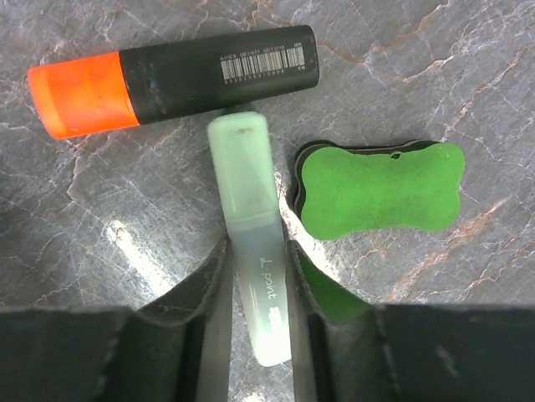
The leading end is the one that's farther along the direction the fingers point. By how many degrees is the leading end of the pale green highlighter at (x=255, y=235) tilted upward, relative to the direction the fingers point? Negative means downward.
58
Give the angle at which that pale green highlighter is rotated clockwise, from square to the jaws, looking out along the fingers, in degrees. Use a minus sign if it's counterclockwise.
-8
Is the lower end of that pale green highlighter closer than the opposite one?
Nope
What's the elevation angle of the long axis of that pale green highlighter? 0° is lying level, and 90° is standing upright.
2 degrees
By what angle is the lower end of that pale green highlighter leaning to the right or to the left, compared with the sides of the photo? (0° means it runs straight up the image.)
8 degrees right
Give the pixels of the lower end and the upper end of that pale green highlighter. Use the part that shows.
(x=274, y=365) and (x=238, y=113)
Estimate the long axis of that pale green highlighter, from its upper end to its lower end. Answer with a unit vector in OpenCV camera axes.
x=0.12, y=0.95, z=0.30
